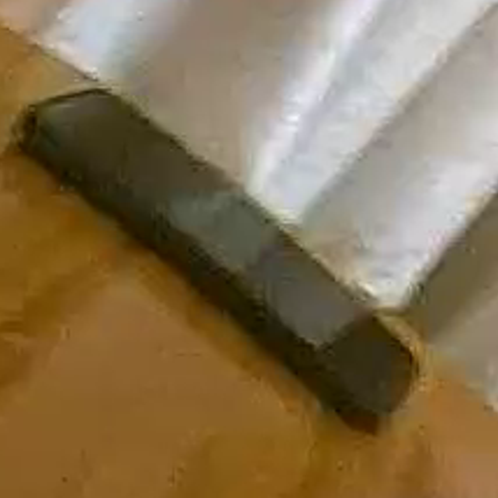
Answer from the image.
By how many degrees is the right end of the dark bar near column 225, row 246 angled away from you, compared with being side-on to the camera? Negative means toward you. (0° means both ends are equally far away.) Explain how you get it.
Ends: right column 402, row 411; left column 36, row 95
Axis, left to right (right, down, forward): (0.74, 0.67, -0.08)
Result: -5
